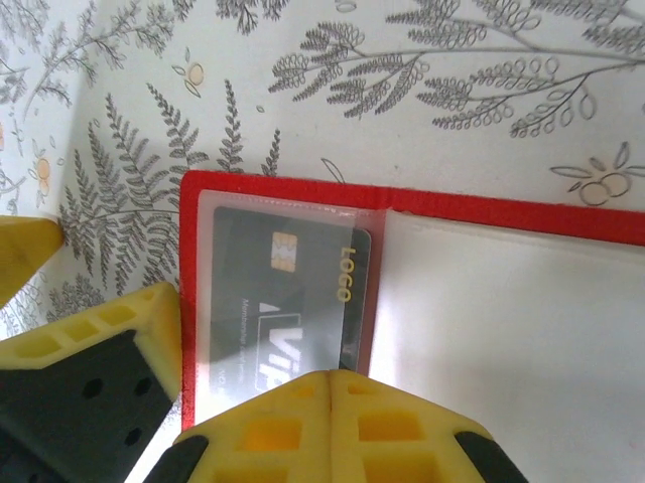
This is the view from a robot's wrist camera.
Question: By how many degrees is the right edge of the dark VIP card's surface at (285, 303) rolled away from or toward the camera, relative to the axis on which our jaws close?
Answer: 32° toward the camera.

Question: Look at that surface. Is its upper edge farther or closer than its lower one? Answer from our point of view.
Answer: Closer.

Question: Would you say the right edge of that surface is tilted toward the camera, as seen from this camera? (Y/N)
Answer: Y

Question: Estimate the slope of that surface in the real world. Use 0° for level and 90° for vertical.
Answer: 2°.

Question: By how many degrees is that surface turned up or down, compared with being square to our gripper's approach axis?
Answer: 17° up.

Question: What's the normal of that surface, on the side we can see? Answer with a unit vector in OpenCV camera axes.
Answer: (-0.53, 0.12, -0.84)

